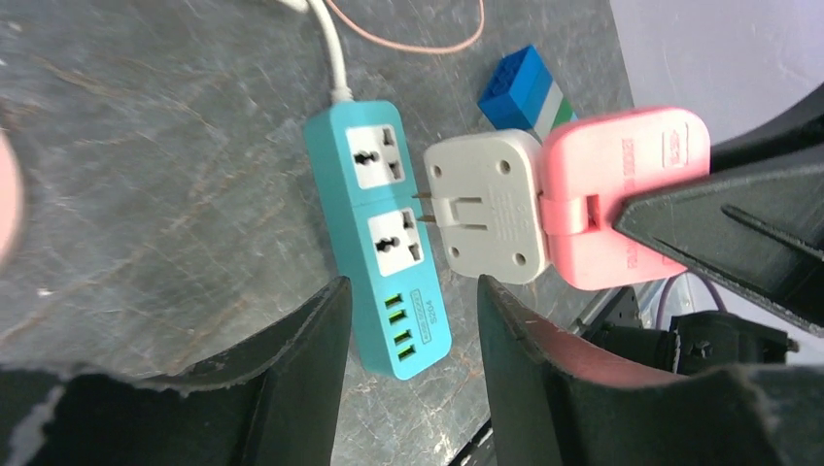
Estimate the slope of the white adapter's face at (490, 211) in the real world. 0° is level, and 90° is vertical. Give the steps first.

Normal (right, down, forward): [-0.68, 0.34, -0.65]
Up: [0.65, -0.08, -0.76]
Result: 88°

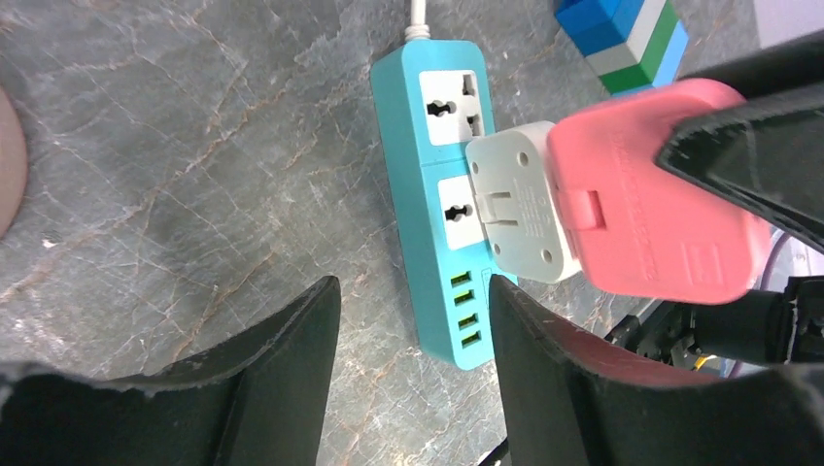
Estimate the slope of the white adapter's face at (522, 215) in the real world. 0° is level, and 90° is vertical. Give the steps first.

Normal (right, down, forward): [-0.86, 0.35, -0.37]
Up: [0.52, 0.02, -0.85]
Result: 82°

